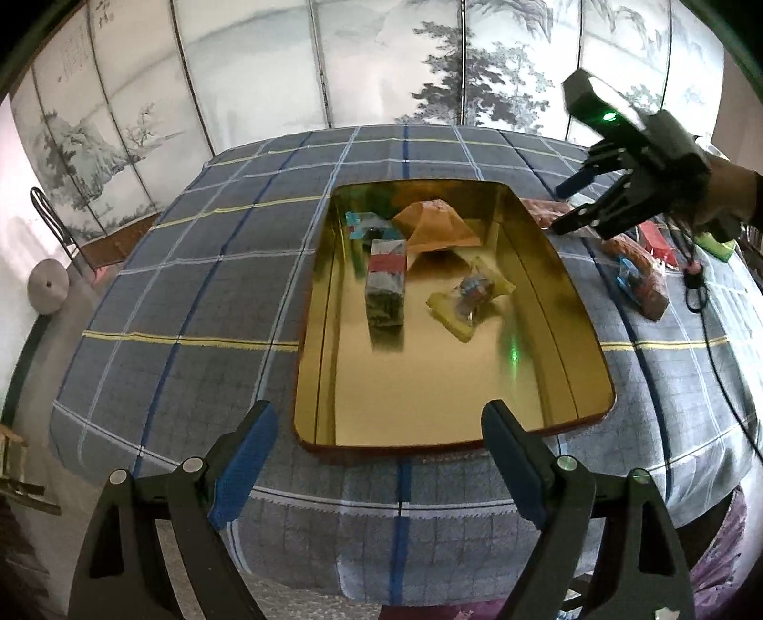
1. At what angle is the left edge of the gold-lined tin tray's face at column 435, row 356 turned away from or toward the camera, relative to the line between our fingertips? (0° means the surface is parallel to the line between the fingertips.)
5° away
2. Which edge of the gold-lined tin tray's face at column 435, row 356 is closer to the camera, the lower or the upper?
lower
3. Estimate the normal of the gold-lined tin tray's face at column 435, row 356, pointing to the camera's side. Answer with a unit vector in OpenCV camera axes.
x=-0.07, y=-0.62, z=-0.78
